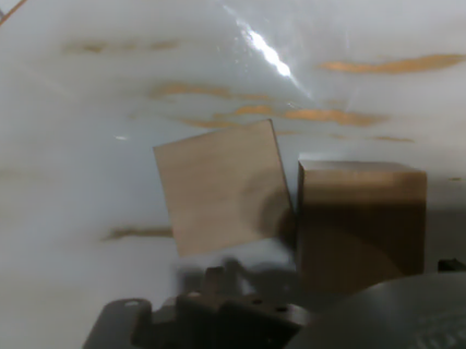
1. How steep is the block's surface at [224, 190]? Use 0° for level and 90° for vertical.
0 degrees
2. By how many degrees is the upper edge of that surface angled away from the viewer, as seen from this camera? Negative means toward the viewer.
-7
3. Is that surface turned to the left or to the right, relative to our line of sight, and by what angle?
left by 7 degrees
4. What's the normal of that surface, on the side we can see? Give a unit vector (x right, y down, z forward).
[-0.10, 0.09, -0.99]
